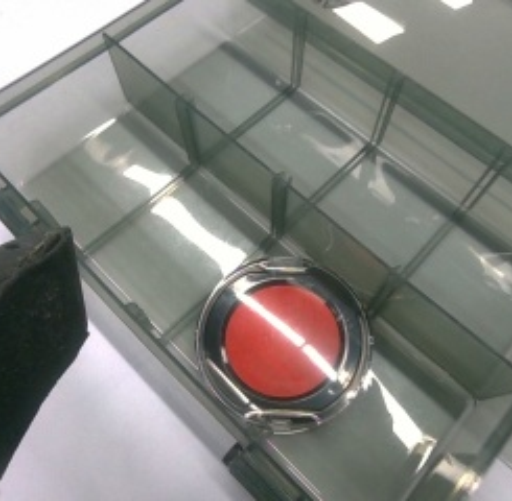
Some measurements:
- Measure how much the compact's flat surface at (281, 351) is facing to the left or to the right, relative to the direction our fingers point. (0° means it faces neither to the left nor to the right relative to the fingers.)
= 0°
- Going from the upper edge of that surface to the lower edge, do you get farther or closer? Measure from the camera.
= Closer
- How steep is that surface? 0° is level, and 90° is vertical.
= 0°
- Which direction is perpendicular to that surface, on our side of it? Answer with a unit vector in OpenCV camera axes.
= [-0.03, -0.40, -0.92]
